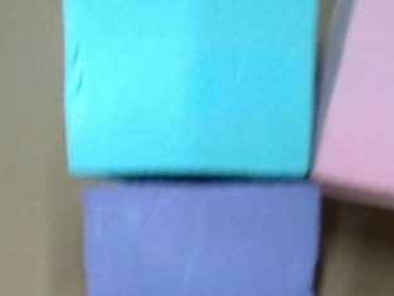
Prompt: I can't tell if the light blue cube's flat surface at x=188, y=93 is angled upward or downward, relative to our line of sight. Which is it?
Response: Upward

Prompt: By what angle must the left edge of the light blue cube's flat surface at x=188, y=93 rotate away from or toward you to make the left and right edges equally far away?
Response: Turn it toward me by 8°

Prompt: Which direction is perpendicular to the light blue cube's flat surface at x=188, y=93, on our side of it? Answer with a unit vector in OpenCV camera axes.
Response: (-0.12, -0.09, -0.99)

